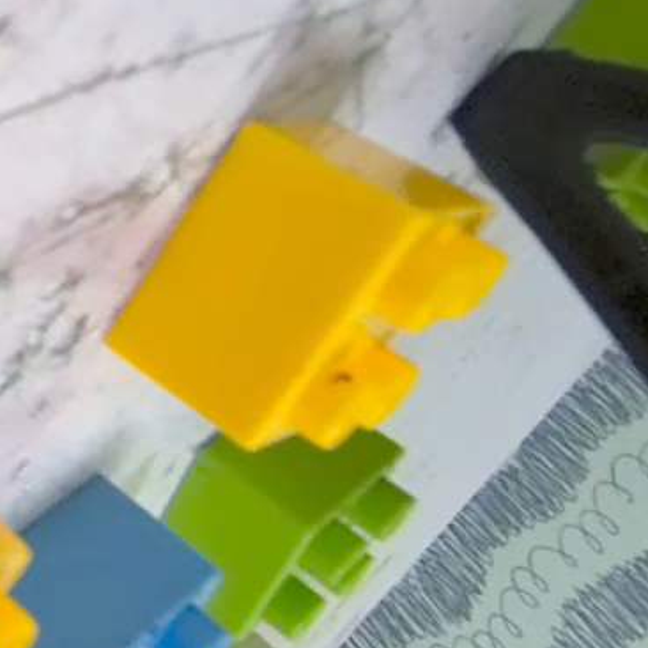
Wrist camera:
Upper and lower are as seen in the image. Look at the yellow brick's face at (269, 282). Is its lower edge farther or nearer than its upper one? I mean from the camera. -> Farther.
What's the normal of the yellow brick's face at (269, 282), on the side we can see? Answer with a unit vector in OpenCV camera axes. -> [-0.03, 0.31, -0.95]
